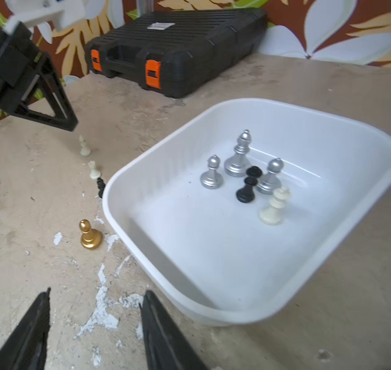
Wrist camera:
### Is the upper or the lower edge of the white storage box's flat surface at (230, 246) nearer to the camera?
Lower

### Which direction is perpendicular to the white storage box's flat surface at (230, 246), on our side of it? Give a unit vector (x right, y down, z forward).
[0.08, -0.69, -0.72]

